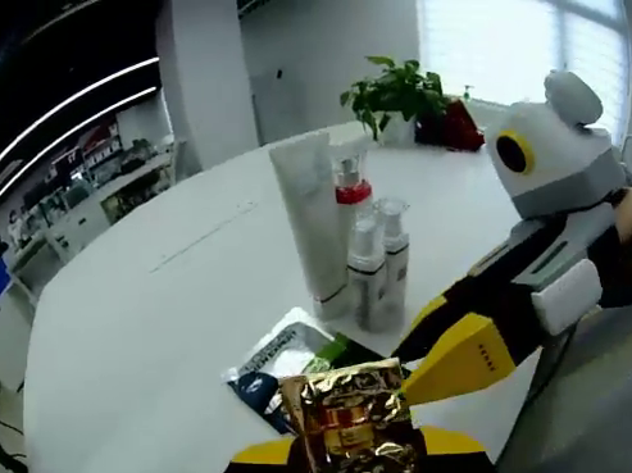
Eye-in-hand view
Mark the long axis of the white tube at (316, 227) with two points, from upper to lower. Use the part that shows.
(297, 137) and (336, 317)
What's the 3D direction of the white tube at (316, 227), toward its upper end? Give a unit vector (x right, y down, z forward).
[-0.20, -0.86, -0.48]
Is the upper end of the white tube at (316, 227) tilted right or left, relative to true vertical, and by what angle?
3 deg left
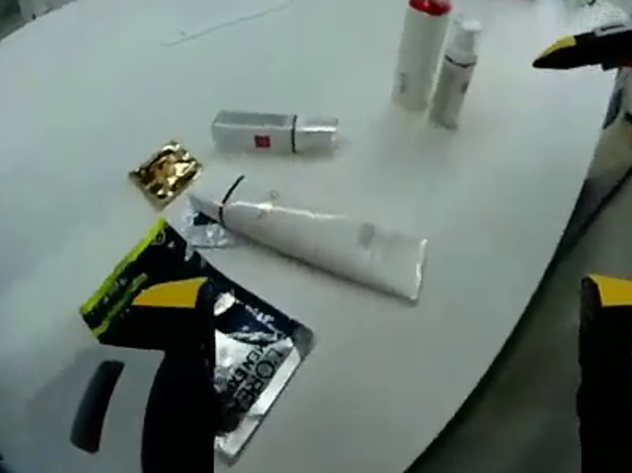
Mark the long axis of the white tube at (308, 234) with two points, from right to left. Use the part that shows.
(424, 274) and (196, 183)
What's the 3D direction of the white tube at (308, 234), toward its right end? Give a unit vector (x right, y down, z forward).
[0.93, 0.35, -0.10]
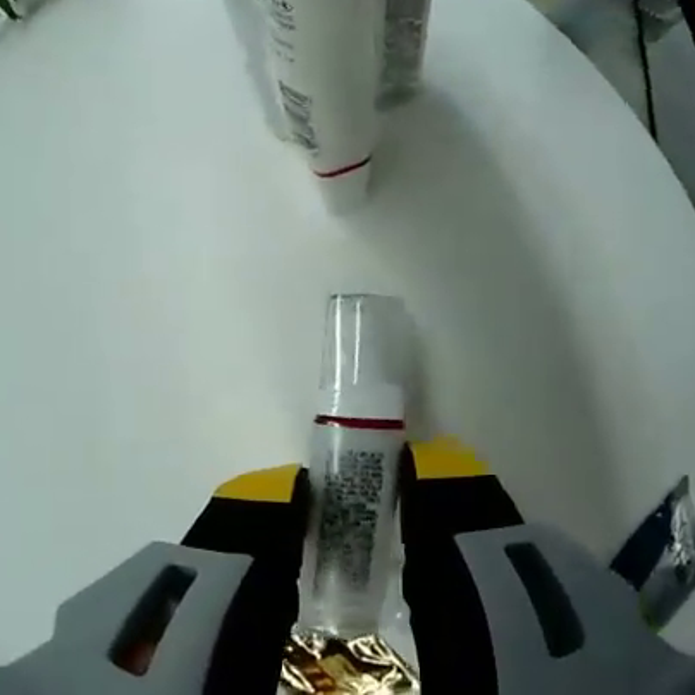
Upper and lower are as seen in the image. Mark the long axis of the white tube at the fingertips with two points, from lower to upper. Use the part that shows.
(339, 635) and (367, 294)
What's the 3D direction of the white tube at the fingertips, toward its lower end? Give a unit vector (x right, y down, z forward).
[-0.07, 0.98, -0.20]
